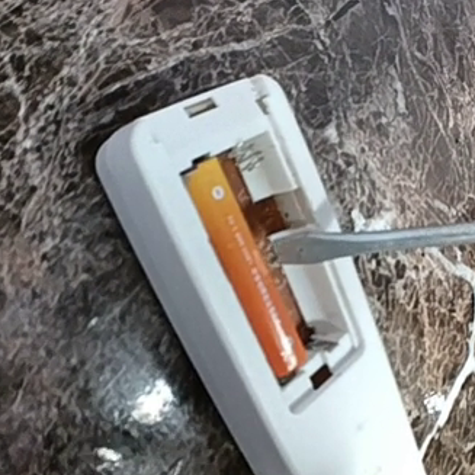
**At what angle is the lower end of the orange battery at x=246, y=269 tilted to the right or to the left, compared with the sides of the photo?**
25° right.

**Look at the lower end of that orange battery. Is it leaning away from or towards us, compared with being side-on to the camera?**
Away.

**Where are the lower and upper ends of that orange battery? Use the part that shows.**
x=296, y=373 and x=197, y=164

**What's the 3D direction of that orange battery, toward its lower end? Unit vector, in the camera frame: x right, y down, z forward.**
x=0.42, y=0.89, z=0.20

